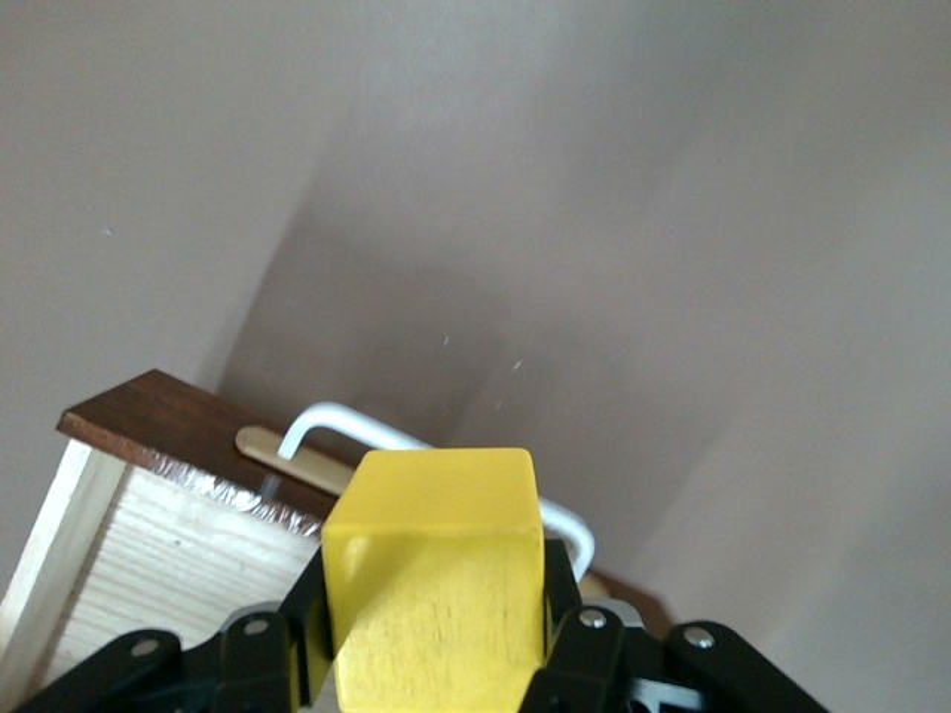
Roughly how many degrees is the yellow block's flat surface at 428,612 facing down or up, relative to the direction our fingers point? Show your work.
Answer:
Normal (right, down, forward): x=-0.03, y=0.16, z=-0.99
Fingers: x=0.00, y=-0.11, z=0.99
Result: 3 degrees down.
